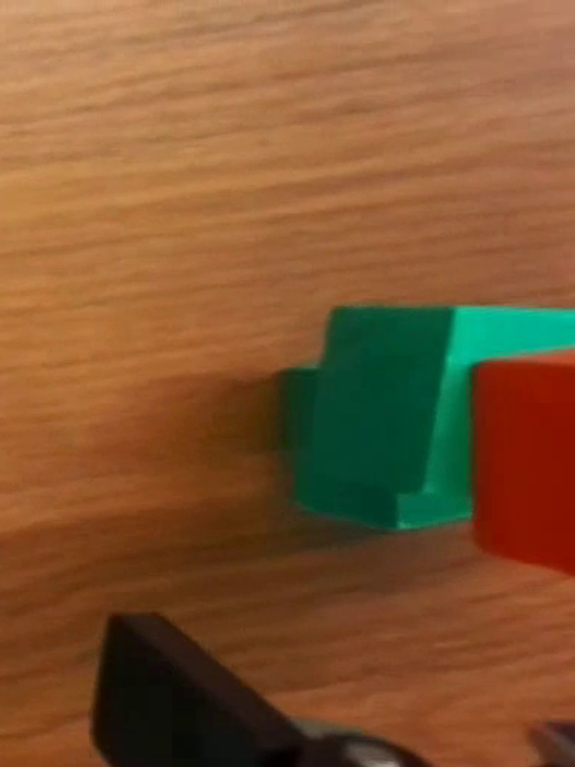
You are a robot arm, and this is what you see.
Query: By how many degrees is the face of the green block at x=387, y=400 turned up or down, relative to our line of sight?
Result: 9° up
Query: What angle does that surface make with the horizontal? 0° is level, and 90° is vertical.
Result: 88°
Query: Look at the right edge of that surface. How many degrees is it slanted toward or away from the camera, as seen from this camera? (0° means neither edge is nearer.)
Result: 57° toward the camera
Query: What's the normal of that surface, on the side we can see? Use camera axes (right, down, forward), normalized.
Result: (-0.87, -0.08, -0.49)
